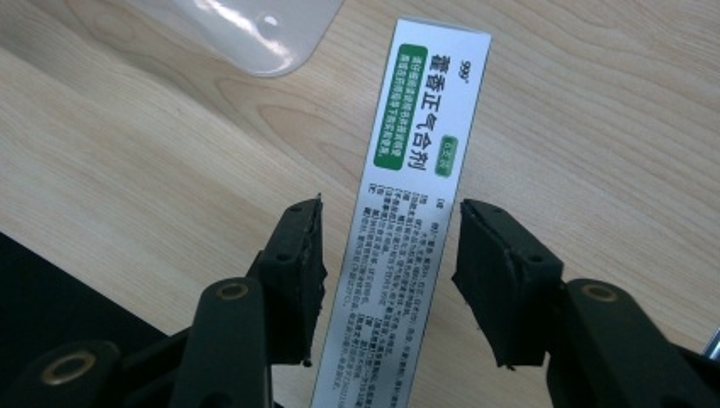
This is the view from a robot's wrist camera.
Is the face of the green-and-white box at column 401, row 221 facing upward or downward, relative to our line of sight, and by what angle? down by 5 deg
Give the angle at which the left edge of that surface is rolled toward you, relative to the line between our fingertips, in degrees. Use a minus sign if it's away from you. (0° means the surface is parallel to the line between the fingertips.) -4
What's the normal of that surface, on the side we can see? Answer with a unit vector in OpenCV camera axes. x=-0.06, y=0.03, z=-1.00
